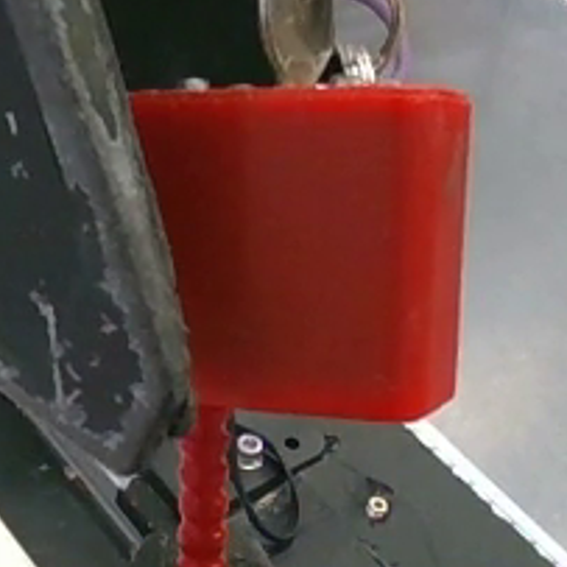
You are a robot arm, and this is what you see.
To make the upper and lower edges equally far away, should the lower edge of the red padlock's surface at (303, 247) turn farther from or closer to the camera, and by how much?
Turn it closer to the camera by 5°
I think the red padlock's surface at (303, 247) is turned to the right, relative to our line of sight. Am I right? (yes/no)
No
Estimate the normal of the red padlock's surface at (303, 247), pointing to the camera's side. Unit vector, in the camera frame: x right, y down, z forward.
[-0.32, 0.12, -0.94]
